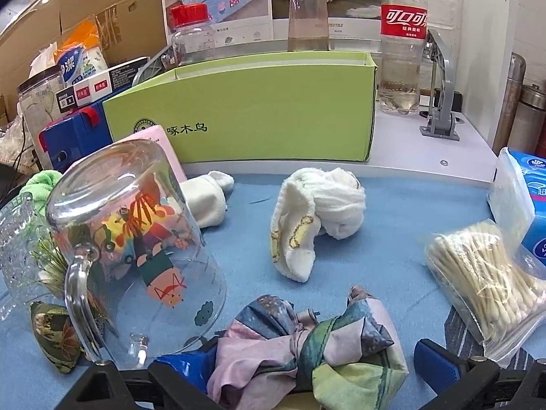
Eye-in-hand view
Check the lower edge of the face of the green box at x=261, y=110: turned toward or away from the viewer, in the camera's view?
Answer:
Away from the viewer.
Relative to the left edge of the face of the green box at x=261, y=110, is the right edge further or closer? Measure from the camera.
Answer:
Closer.
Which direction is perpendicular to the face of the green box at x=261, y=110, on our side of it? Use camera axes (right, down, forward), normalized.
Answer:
[-0.23, 0.57, -0.79]
